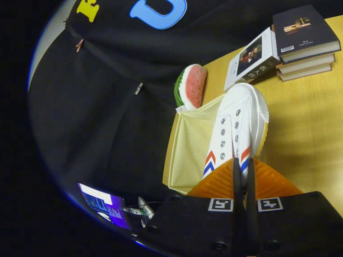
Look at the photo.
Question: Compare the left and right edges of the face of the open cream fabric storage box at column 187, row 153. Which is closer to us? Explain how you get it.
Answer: Normal (right, down, forward): [0.45, -0.12, -0.89]
Result: The left edge.

